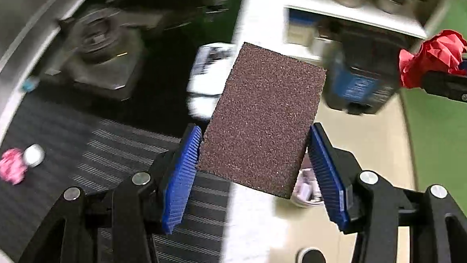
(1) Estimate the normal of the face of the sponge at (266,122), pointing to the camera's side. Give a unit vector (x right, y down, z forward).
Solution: (-0.01, -0.19, -0.98)
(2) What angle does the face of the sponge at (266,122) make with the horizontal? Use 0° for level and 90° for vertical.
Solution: 14°
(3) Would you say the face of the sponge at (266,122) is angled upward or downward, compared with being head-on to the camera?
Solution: up
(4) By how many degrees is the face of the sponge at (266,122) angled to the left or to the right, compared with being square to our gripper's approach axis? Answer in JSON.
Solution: {"direction": "right", "degrees": 4}
